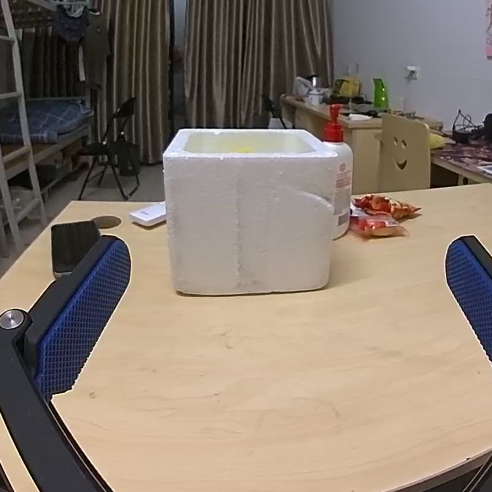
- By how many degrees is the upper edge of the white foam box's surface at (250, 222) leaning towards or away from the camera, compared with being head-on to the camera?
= 23° towards the camera
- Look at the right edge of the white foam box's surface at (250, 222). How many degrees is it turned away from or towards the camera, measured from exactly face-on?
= 5° away from the camera
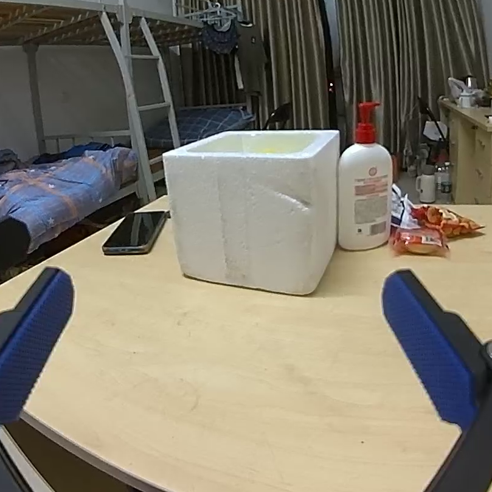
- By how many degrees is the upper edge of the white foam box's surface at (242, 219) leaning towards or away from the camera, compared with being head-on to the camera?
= 23° towards the camera
